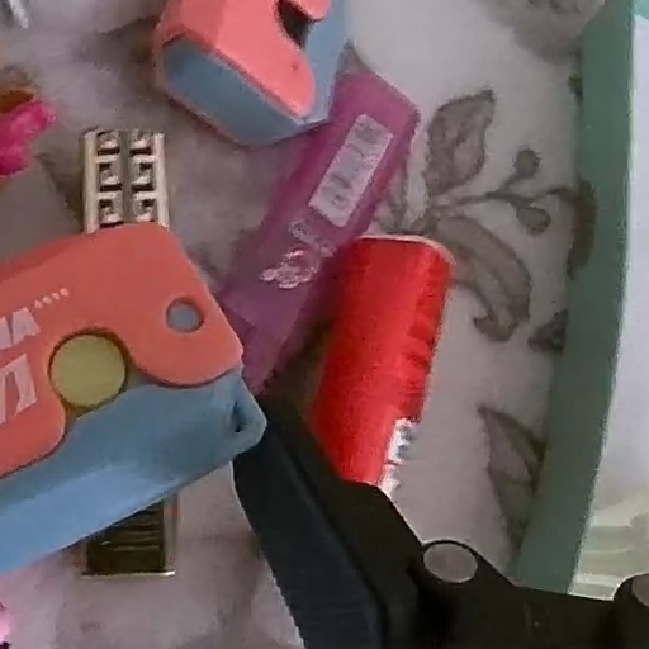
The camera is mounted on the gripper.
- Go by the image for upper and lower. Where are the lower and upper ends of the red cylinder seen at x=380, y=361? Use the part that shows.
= x=349, y=485 and x=402, y=235
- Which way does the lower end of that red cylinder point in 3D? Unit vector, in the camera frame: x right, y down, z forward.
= x=-0.20, y=0.94, z=-0.28
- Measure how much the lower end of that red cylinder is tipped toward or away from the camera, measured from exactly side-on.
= 15 degrees toward
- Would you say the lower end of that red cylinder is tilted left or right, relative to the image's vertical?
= left
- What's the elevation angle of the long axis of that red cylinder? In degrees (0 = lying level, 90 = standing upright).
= 3 degrees
